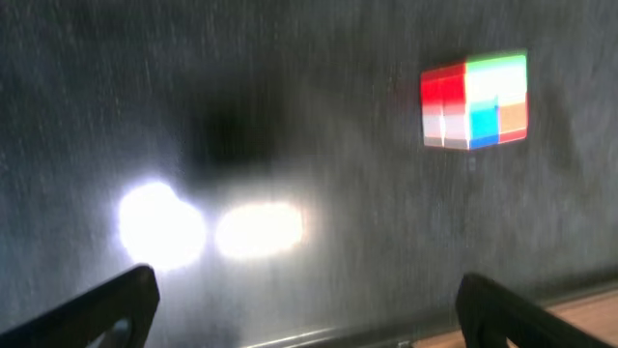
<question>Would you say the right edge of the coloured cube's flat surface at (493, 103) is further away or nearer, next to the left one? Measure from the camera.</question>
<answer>Further away</answer>
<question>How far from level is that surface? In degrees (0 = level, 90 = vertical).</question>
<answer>4°</answer>
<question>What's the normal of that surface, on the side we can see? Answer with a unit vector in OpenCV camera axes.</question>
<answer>[0.21, 0.17, -0.96]</answer>
